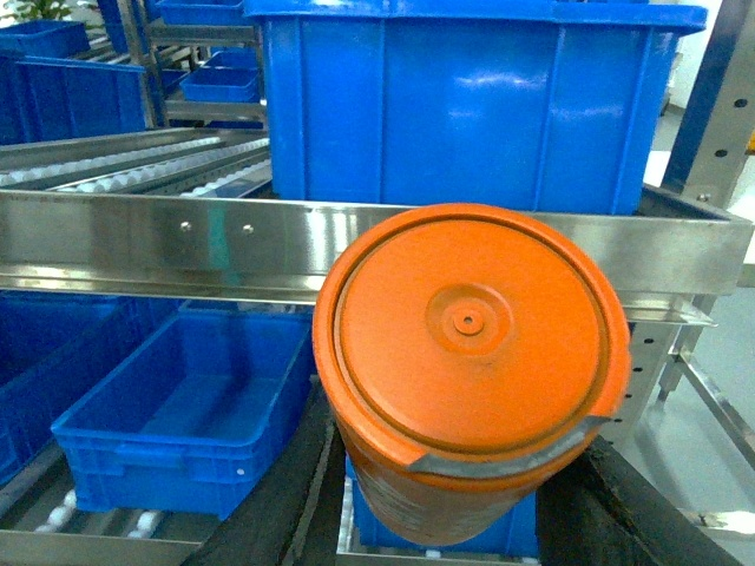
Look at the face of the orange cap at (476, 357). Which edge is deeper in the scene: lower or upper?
The upper edge.

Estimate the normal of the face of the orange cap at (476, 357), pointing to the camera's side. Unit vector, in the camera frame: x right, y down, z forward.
[-0.01, -0.29, -0.96]

